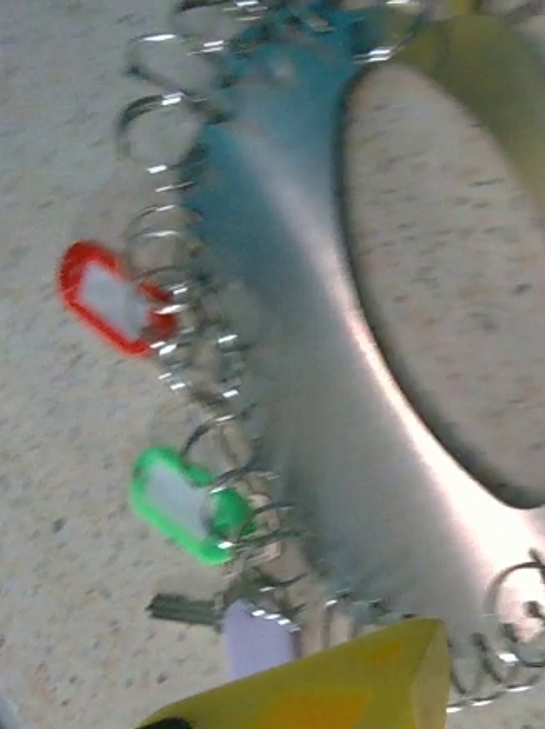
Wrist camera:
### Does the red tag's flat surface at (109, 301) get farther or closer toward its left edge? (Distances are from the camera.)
Farther.

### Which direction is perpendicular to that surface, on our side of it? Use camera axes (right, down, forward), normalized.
x=-0.64, y=0.01, z=-0.77

